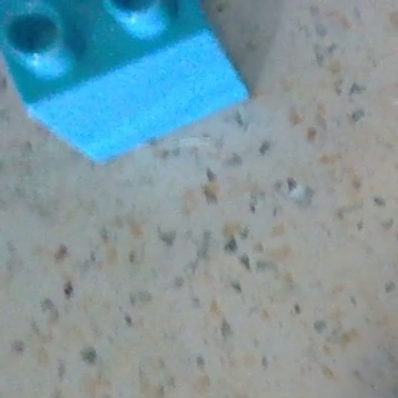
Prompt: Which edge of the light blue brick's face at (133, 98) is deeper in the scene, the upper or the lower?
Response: Lower.

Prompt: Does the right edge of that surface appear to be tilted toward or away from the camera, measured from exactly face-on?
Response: Away.

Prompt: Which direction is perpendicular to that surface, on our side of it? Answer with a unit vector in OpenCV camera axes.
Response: (0.31, 0.81, -0.49)

